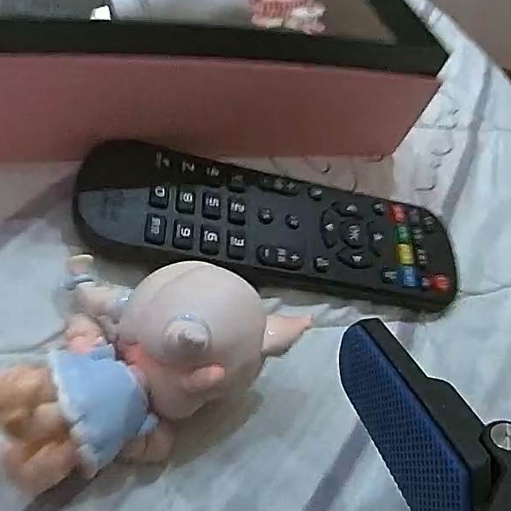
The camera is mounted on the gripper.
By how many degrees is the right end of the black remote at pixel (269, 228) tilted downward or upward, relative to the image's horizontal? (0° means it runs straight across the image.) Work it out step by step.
Ends: right (462, 268); left (75, 184)
Result: down by 12 degrees

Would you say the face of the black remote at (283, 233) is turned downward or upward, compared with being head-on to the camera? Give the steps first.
Normal (right, down, forward): (0.38, -0.43, -0.82)
Result: up

